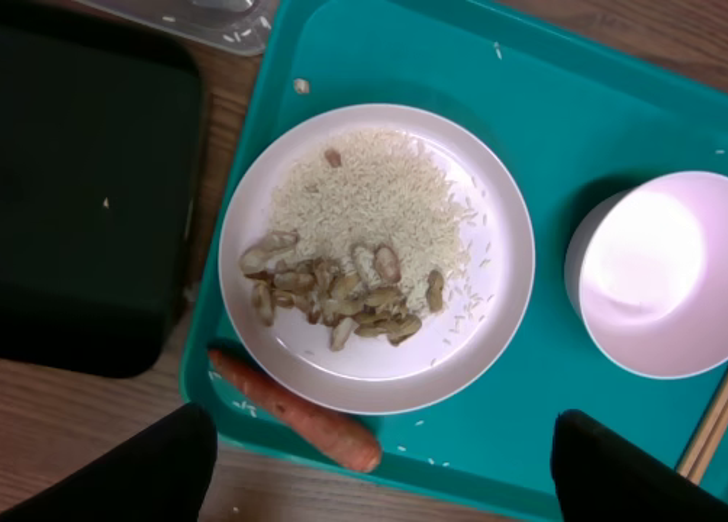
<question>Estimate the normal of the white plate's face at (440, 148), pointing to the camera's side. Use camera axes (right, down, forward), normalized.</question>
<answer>x=0.03, y=0.20, z=-0.98</answer>
